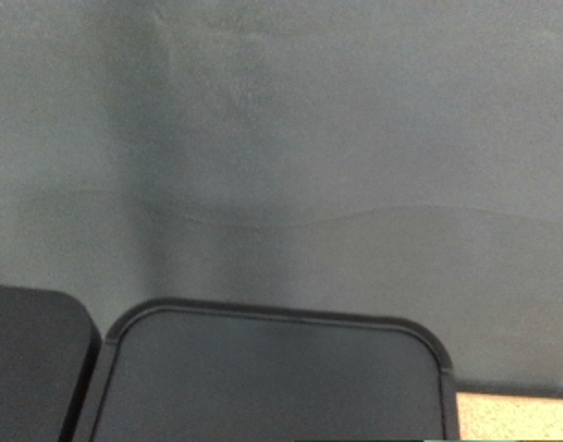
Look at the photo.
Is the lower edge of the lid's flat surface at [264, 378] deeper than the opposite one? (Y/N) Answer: N
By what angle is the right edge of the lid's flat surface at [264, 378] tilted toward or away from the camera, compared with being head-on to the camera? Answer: away by 1°
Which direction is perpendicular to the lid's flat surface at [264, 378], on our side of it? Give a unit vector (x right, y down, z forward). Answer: (0.04, -0.60, -0.80)
